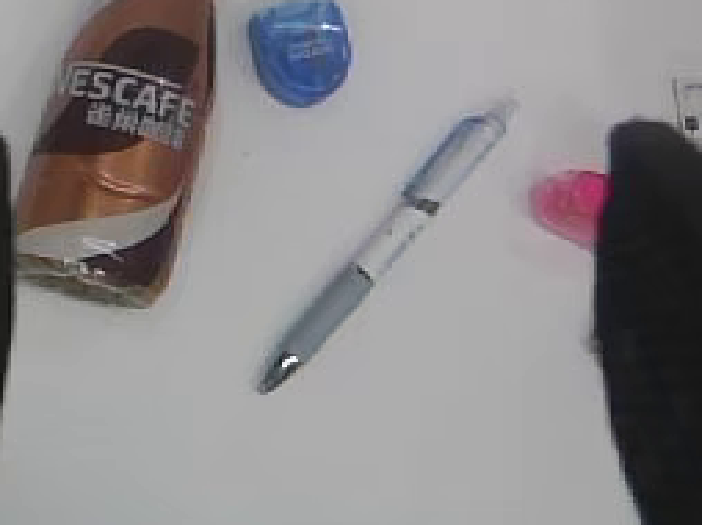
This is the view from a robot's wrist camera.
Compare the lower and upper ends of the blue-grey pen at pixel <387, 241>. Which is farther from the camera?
Upper

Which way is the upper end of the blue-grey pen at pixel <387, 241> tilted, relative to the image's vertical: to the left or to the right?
Right

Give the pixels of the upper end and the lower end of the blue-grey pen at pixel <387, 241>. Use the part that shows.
<506, 95> and <262, 394>

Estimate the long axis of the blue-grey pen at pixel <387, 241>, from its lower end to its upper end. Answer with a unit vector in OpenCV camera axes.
(0.63, -0.73, 0.26)

